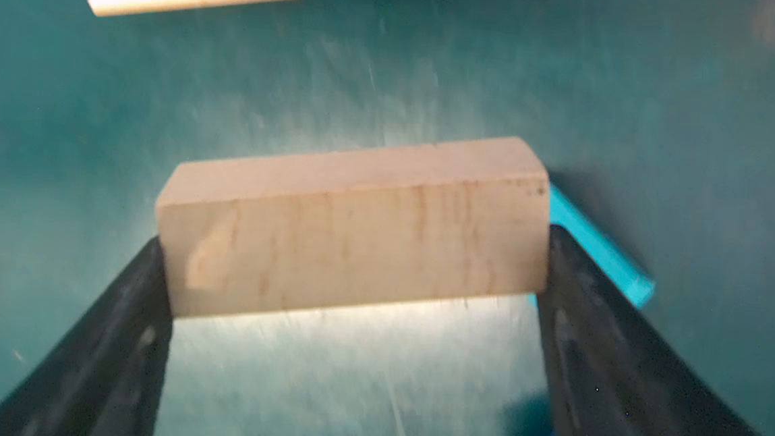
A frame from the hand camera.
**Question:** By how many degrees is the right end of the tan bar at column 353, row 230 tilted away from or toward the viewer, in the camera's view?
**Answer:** 3° away

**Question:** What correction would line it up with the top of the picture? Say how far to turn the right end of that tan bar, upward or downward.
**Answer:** turn it 3° down

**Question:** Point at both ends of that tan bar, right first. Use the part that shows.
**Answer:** column 556, row 219 and column 153, row 241

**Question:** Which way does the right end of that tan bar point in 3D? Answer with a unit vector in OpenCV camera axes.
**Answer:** (0.99, -0.07, 0.11)

